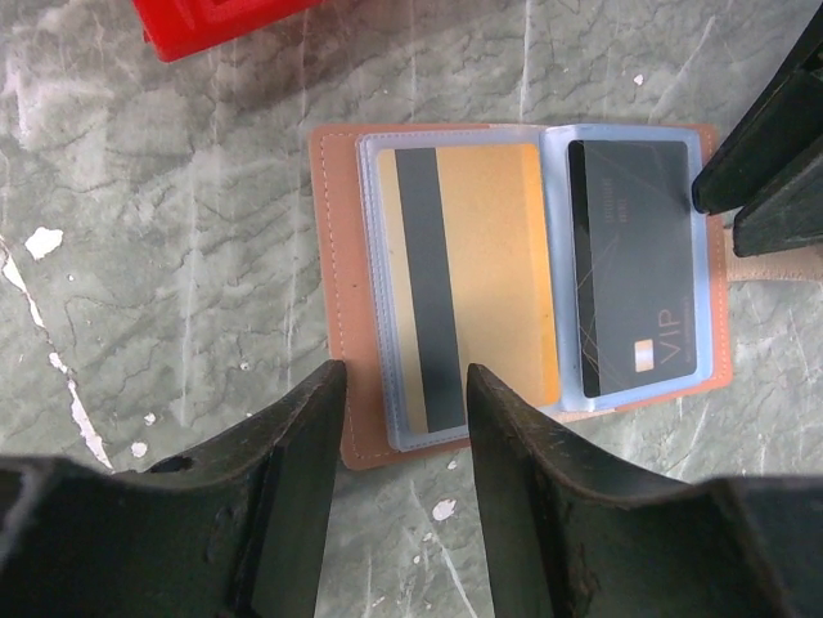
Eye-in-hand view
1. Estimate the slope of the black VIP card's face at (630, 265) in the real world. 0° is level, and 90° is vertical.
2°
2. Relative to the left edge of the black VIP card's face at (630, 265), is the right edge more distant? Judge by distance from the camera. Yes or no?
yes
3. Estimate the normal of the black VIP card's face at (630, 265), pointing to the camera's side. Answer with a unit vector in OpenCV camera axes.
(0.36, 0.04, -0.93)
